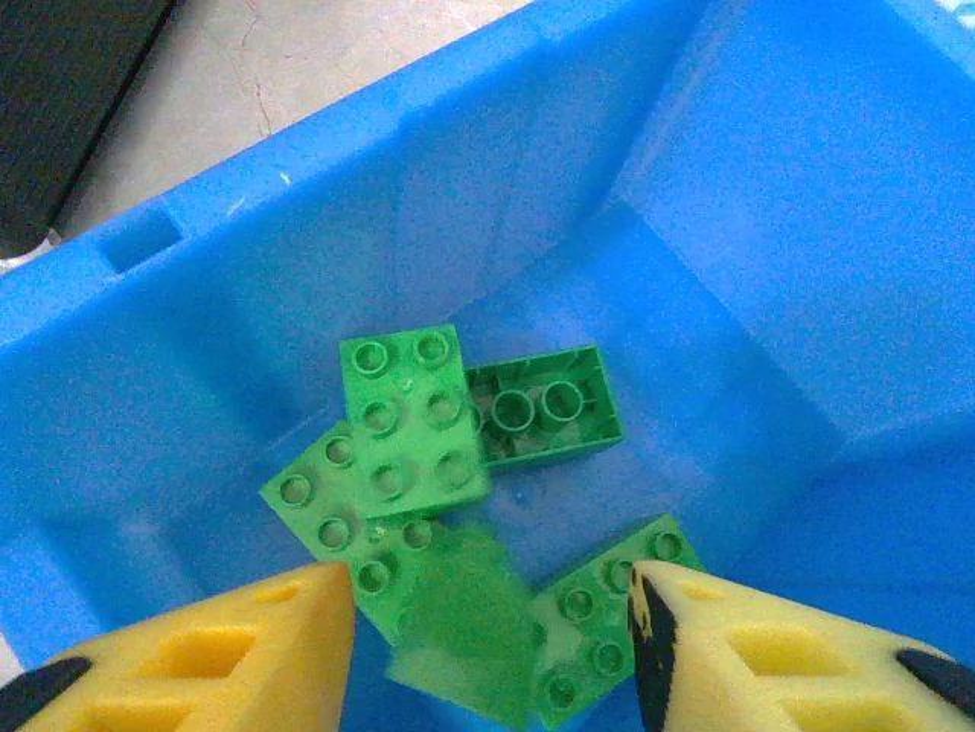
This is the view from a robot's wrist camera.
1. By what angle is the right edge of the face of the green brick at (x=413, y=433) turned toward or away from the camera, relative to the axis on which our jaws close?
4 degrees away
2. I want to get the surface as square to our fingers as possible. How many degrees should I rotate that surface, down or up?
Turn it 42 degrees down
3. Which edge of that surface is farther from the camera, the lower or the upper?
Upper
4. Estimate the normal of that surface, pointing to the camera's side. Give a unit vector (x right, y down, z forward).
(0.07, -0.27, -0.96)
